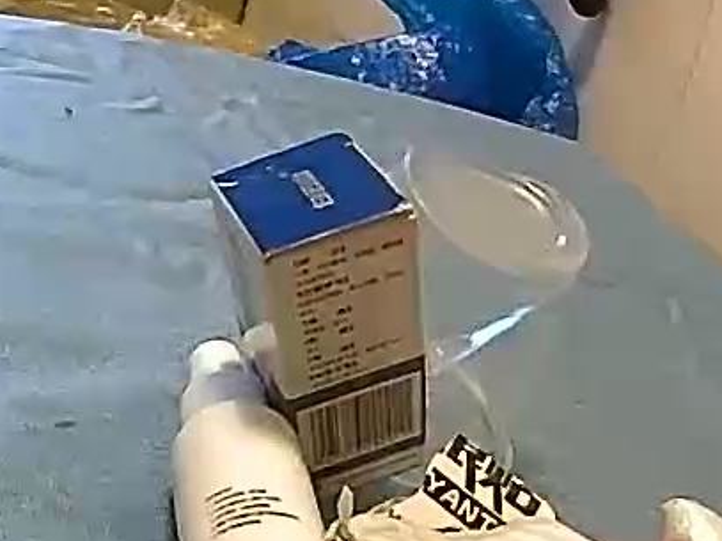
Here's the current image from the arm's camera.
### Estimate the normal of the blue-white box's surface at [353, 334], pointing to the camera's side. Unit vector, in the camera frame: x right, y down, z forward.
(0.39, 0.53, -0.76)

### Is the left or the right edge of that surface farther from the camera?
right

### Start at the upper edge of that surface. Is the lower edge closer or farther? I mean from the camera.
farther

